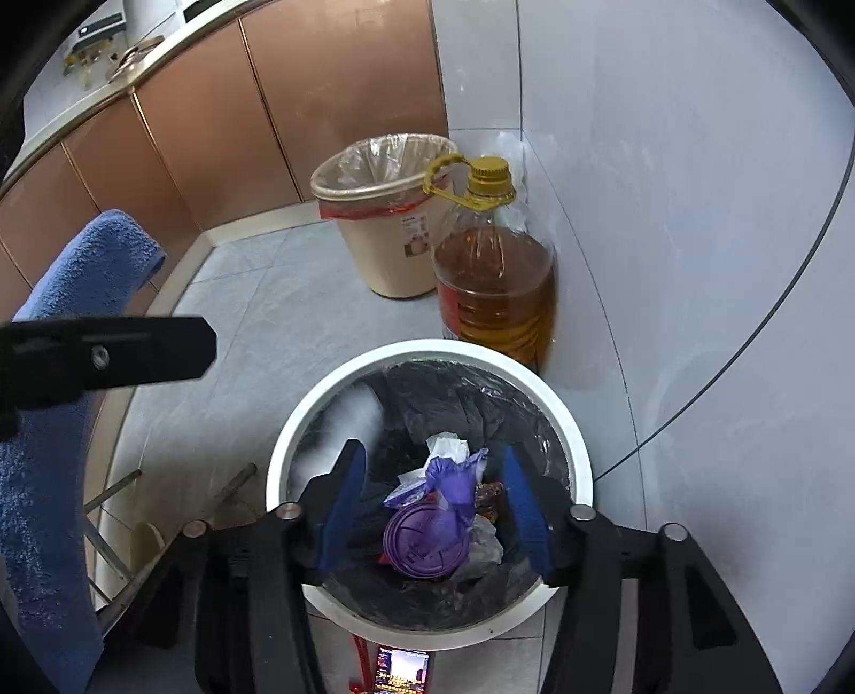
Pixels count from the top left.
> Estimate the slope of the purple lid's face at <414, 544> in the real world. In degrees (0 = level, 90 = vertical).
3 degrees
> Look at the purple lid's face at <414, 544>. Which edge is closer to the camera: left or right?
right
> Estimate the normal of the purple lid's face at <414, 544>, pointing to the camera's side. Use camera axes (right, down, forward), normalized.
[-0.11, -0.54, -0.84]
